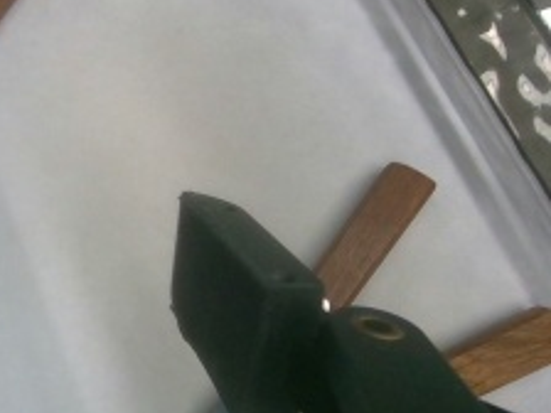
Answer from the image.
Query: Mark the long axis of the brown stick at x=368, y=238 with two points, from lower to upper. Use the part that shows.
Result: x=323, y=302 and x=416, y=170
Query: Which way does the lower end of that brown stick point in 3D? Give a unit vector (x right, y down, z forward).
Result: [-0.52, 0.74, -0.44]
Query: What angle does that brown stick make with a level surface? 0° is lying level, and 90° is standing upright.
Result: 0 degrees
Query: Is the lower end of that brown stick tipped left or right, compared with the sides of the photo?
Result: Left
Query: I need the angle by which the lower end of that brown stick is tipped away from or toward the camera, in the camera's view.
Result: 28 degrees toward
